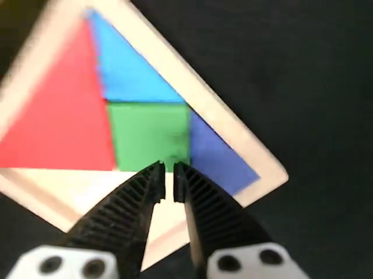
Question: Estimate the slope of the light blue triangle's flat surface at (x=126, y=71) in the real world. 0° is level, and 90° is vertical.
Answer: 2°.

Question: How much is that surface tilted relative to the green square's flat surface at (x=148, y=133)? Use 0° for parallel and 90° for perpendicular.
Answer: 2°.

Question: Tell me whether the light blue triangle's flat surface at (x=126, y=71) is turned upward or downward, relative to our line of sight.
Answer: Down.

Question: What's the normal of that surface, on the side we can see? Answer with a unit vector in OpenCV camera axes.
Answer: [0.01, 0.49, -0.87]

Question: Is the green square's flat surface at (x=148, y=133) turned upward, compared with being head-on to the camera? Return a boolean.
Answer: False

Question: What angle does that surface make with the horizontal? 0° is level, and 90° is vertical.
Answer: 2°.

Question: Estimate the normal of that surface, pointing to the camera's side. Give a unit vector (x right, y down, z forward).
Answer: [-0.01, 0.52, -0.86]

